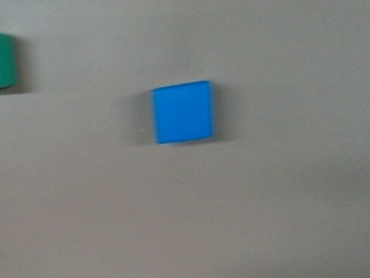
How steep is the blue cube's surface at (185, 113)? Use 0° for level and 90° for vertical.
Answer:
6 degrees
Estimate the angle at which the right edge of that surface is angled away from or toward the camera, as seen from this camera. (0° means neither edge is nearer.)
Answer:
toward the camera by 5 degrees
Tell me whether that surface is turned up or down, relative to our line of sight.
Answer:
down
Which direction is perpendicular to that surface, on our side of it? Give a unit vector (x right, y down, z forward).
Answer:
x=-0.08, y=0.23, z=-0.97
